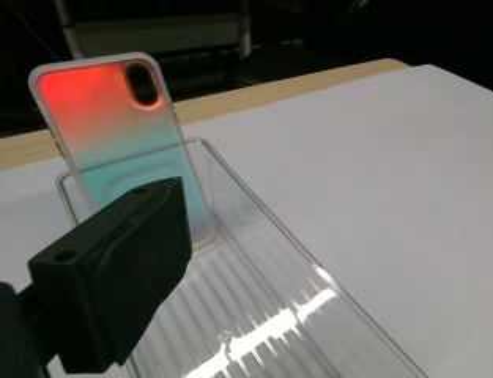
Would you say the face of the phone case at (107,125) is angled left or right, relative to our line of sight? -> right
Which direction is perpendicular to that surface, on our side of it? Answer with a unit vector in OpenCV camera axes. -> [0.47, 0.18, -0.86]
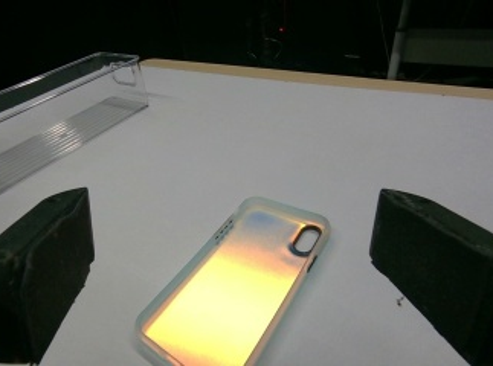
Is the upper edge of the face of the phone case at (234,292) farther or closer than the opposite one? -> farther
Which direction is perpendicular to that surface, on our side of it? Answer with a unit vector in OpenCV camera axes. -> [-0.06, -0.80, -0.60]
